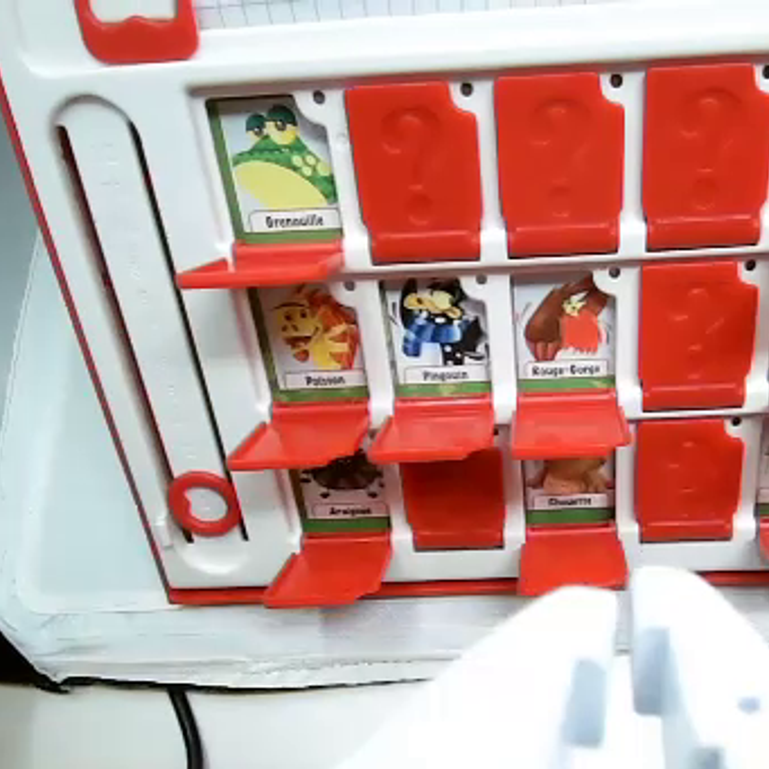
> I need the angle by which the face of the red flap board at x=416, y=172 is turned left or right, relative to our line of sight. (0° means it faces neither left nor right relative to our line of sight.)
left by 9 degrees
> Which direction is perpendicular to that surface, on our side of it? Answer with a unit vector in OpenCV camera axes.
(-0.19, 0.29, -0.94)
